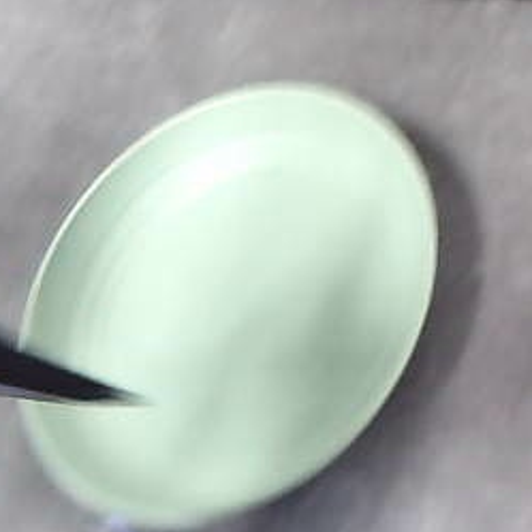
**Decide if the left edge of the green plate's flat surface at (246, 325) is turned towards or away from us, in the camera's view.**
away from us

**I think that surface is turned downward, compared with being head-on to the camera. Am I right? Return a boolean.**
false

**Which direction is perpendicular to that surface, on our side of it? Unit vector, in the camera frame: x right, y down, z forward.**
x=-0.50, y=-0.44, z=-0.75

